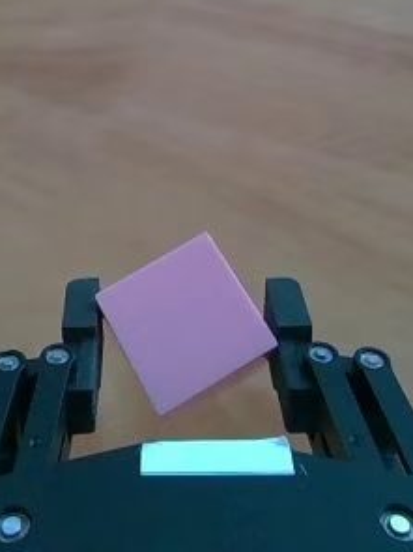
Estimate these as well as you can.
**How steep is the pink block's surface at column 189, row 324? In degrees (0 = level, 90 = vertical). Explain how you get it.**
Normal (right, down, forward): [-0.03, -0.32, -0.95]
Up: [-0.05, -0.34, -0.94]
Result: 2 degrees

